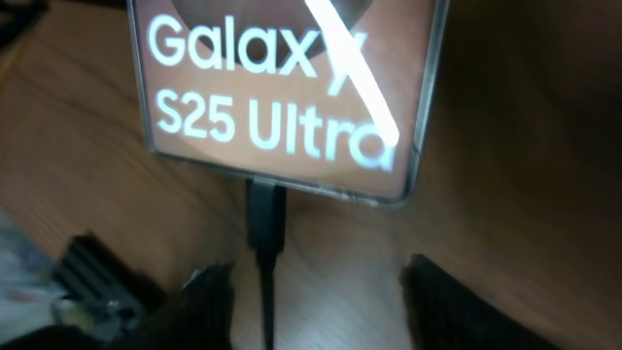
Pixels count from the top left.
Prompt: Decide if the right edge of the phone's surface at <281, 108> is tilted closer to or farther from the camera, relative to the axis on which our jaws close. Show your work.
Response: Normal (right, down, forward): [-0.33, 0.32, -0.89]
Line between the fingertips: [1.00, 0.01, 0.00]
Result: Closer.

